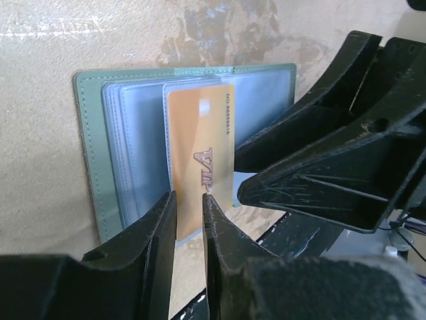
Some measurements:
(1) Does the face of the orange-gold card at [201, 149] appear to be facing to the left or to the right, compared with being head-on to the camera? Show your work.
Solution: Normal (right, down, forward): x=0.68, y=0.23, z=-0.70
Result: right
